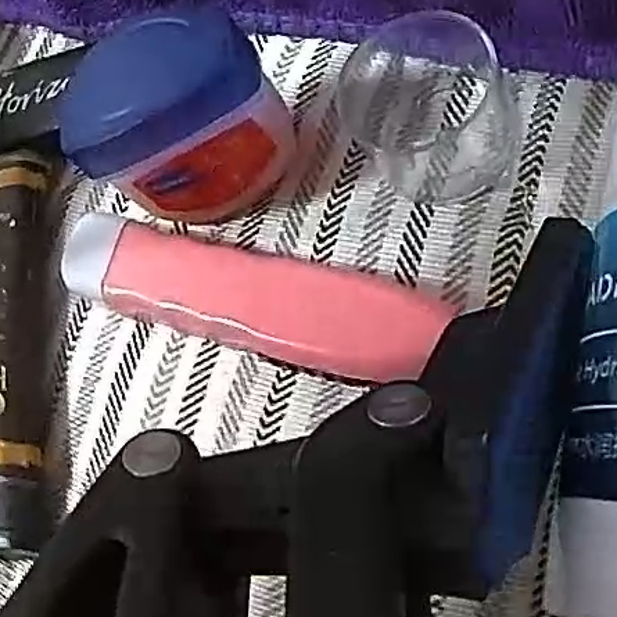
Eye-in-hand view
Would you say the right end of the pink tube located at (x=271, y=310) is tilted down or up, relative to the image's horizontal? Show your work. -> Ends: right (x=454, y=349); left (x=93, y=258)
Result: Down
